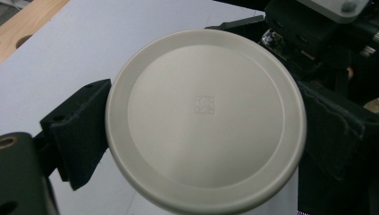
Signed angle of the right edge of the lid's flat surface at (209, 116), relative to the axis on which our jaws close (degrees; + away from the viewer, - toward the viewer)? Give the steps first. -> Normal (right, down, forward): x=-0.02, y=-0.34, z=-0.94
Line between the fingertips: x=1.00, y=0.00, z=0.00
Result: -1
